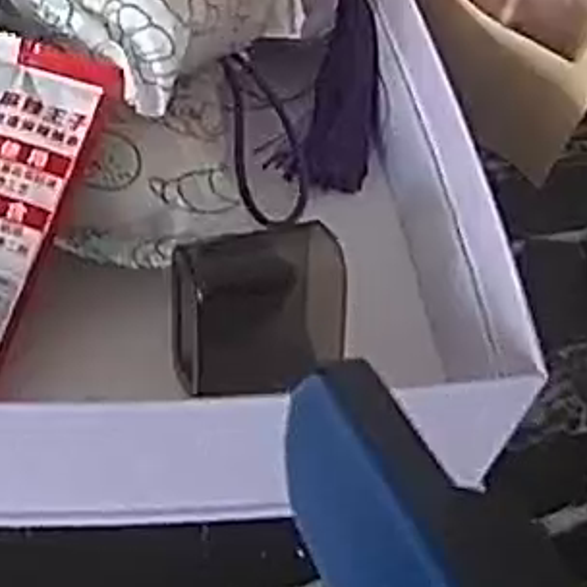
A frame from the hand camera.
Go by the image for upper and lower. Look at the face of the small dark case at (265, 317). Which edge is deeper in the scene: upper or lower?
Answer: the lower edge
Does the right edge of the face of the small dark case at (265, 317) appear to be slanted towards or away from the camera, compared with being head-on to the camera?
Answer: away from the camera
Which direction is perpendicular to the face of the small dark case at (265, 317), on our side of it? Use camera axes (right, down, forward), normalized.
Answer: x=0.48, y=0.19, z=-0.86
